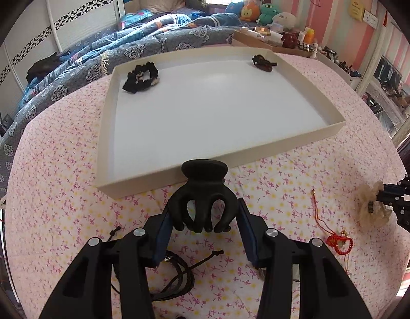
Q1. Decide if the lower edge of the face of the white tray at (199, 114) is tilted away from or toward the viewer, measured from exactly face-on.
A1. Toward.

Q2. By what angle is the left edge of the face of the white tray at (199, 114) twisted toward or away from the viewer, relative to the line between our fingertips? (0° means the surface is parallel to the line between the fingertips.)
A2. 1° toward.

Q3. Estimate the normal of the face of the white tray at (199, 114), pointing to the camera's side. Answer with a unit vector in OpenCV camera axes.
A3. x=0.03, y=-0.50, z=-0.86

